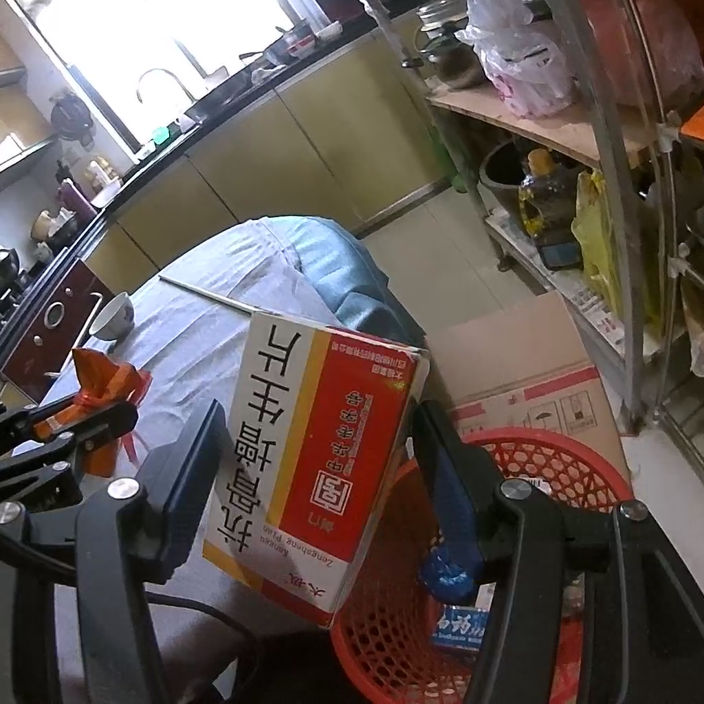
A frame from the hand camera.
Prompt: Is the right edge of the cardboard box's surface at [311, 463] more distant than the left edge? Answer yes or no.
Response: No.

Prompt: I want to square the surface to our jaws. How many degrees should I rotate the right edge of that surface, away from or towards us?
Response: Turn it away from us by 27 deg.

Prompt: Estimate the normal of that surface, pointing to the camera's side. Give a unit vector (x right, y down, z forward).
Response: x=-0.37, y=-0.01, z=-0.93

